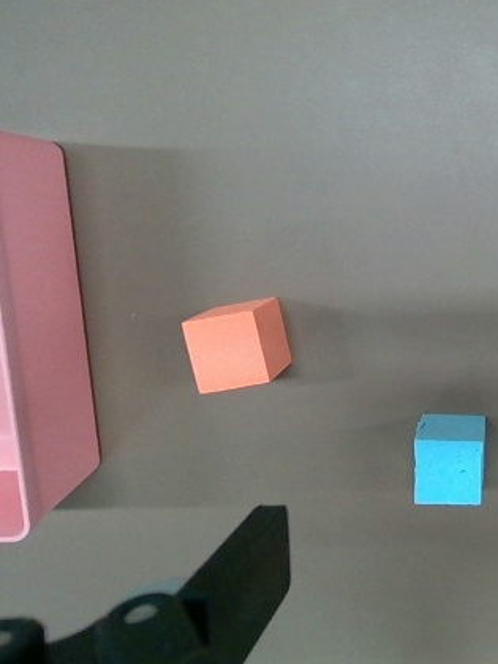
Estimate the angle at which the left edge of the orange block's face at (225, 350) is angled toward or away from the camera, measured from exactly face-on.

Away by 21°

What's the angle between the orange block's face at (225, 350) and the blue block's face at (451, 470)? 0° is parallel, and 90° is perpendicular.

5°

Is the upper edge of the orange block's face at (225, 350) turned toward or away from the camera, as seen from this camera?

Toward

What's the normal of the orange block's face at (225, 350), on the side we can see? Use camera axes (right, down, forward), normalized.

(-0.32, 0.23, -0.92)

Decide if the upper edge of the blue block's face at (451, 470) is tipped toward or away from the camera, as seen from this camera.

Toward

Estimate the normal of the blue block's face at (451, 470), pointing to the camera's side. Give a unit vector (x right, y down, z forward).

(-0.33, 0.30, -0.89)

